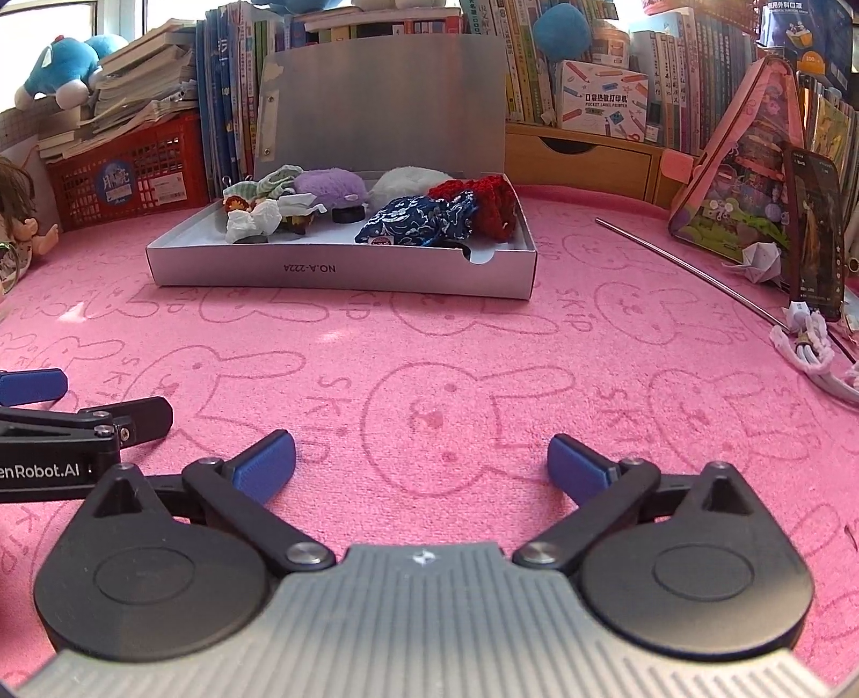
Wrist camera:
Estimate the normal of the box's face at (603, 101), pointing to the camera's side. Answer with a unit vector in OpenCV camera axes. [-0.14, 0.57, -0.81]
